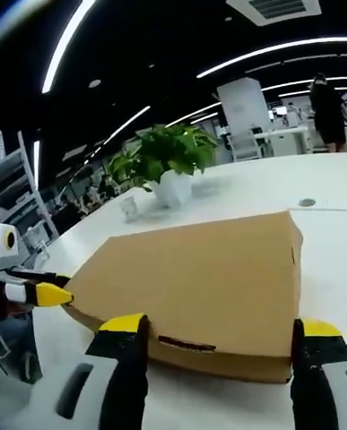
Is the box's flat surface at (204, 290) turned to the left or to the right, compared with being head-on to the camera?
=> left
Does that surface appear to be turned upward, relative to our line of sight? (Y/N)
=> Y
